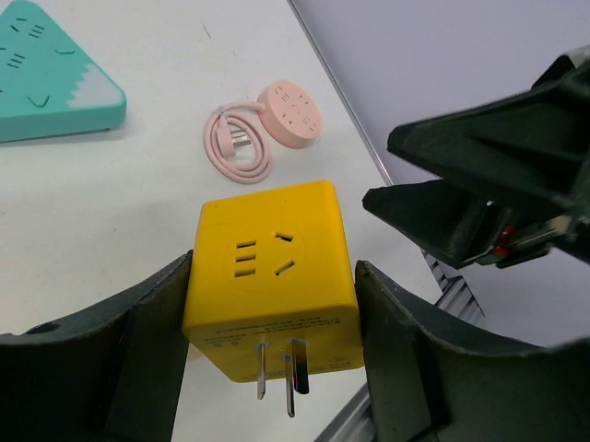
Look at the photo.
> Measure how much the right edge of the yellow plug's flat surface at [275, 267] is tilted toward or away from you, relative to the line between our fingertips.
10° toward
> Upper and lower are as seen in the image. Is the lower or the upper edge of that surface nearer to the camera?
Lower
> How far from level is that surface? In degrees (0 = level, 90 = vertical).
49°
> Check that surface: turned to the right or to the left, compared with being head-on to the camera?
Left
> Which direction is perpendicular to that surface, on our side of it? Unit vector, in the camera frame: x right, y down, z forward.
(-0.17, -0.64, -0.75)
